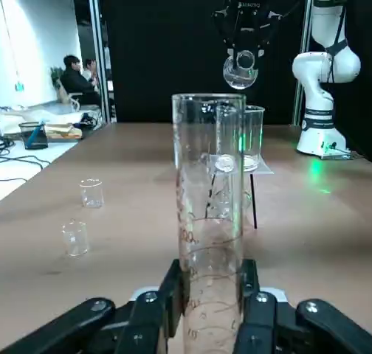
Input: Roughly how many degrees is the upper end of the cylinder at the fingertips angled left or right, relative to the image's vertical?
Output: left by 1 degree
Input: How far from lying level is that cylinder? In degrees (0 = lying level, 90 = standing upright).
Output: 82 degrees
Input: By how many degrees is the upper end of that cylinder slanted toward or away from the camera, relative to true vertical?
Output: away by 8 degrees
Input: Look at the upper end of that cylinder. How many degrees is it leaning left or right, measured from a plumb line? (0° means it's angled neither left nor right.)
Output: left by 2 degrees
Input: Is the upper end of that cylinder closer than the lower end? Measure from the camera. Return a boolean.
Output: true
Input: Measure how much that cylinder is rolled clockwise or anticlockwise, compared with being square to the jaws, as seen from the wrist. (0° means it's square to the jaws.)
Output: 0 degrees
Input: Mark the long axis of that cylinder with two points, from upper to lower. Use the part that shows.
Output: (206, 94) and (212, 353)
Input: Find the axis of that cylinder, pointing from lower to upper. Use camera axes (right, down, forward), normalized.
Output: x=-0.04, y=-0.97, z=-0.22
